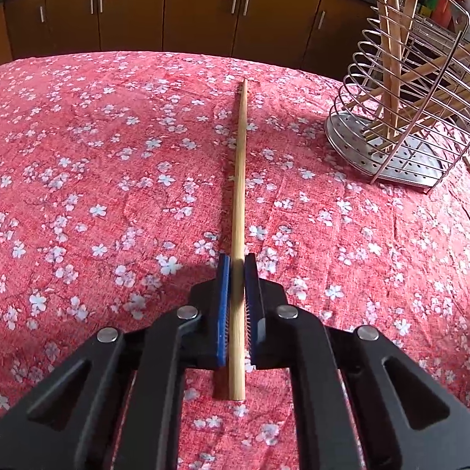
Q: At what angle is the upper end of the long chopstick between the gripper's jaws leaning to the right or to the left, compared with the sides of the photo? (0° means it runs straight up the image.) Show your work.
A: Ends: upper x=243, y=79; lower x=233, y=400
Result: 2° to the right.
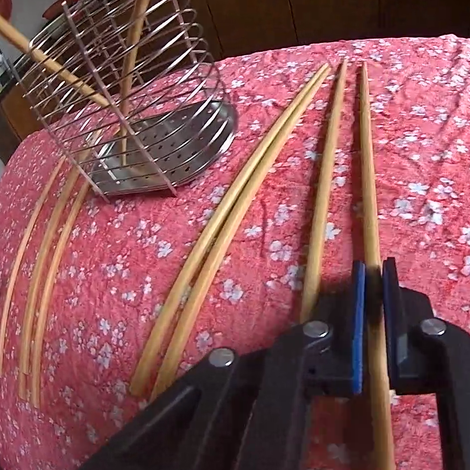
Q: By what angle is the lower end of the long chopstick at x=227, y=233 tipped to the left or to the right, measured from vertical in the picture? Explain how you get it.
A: Ends: lower x=158, y=399; upper x=324, y=75
Result: 27° to the left.
